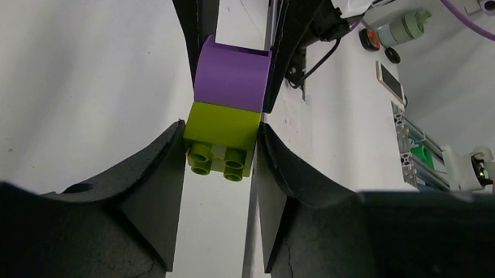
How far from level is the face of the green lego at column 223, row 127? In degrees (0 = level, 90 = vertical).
40°

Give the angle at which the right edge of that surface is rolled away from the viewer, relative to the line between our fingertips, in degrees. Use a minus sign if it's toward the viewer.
2

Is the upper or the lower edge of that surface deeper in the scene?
The upper edge

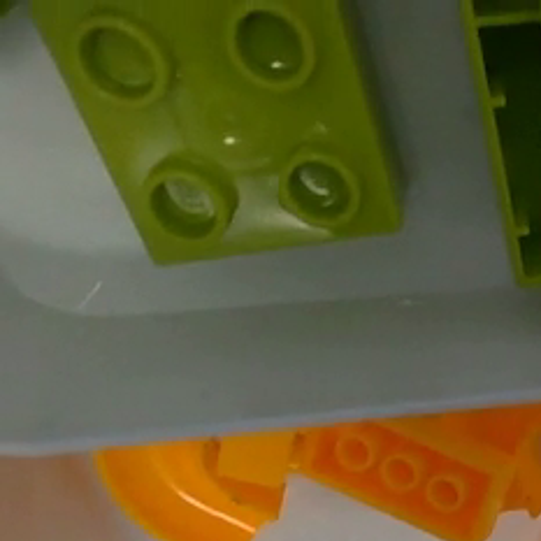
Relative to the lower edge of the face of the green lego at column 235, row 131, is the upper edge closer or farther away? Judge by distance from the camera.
Closer

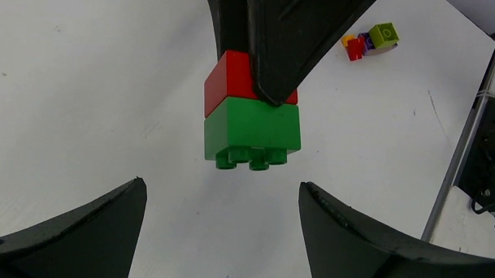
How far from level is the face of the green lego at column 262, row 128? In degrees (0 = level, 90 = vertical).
6°

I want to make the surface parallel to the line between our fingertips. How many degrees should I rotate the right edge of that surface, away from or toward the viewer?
Turn it toward the viewer by 19°

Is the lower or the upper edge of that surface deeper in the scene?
The upper edge

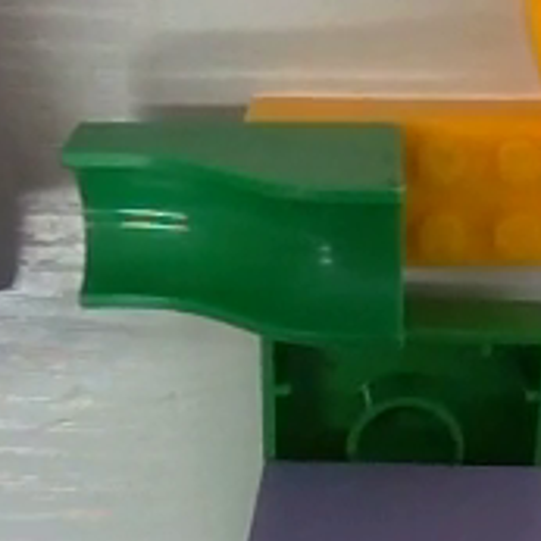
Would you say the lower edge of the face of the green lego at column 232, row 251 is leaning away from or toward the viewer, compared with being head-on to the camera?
Away from the viewer

